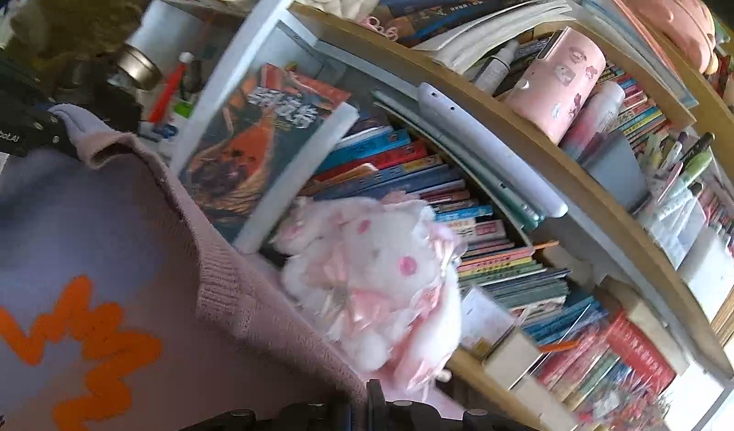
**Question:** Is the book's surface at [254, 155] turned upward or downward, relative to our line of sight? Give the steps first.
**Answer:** Normal (right, down, forward): x=-0.27, y=-0.30, z=-0.92
Result: Up.

